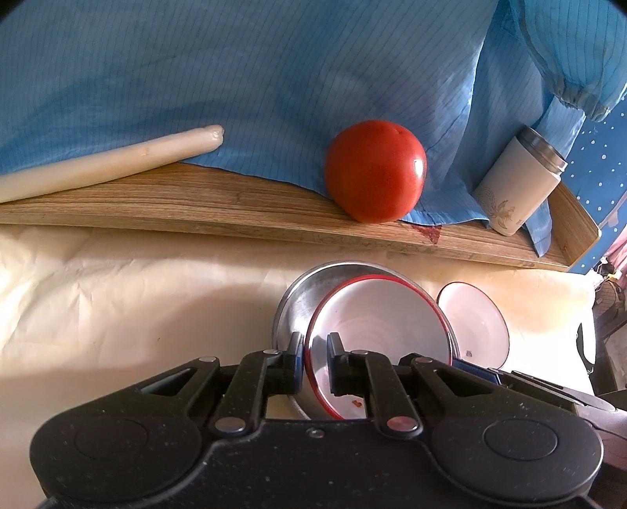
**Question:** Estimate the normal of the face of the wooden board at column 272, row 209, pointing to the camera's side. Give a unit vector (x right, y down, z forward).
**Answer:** (0.29, -0.58, -0.76)

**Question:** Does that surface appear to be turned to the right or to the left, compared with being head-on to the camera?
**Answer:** to the right

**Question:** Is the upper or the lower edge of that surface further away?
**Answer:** the upper edge

